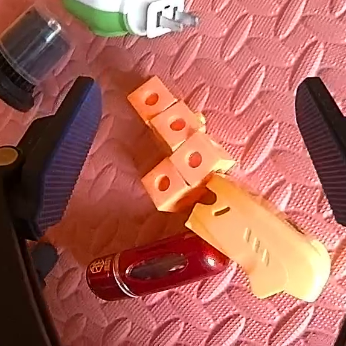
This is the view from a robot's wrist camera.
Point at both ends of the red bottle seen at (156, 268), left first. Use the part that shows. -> (87, 285) and (223, 245)
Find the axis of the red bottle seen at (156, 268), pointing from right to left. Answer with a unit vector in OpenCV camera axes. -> (-0.85, 0.40, 0.35)
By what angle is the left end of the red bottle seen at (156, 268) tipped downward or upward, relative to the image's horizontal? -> 16° down
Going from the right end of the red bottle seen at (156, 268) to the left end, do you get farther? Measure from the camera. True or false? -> true
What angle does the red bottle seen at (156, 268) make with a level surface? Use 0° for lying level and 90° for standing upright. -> 4°
